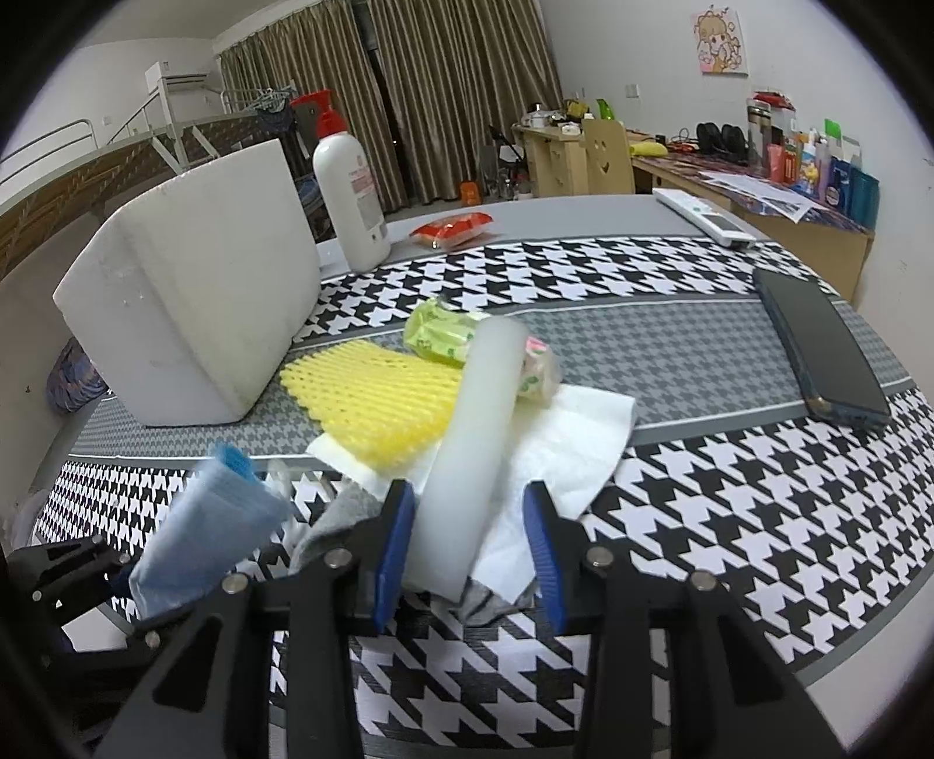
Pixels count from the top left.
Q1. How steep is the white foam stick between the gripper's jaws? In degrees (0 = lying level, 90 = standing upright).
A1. 16 degrees.

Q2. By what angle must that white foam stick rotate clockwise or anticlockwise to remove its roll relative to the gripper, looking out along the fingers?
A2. Turn it anticlockwise by 19 degrees.

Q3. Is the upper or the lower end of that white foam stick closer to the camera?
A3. The lower end.

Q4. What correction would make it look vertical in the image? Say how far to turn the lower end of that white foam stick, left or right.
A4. Turn it right by 16 degrees.

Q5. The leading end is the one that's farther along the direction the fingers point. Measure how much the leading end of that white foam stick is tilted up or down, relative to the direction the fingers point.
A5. Up by 51 degrees.

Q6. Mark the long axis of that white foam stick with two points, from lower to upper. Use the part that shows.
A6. <429, 595> and <506, 317>

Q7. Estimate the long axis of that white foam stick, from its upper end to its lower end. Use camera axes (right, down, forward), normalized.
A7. (-0.26, 0.86, -0.44)

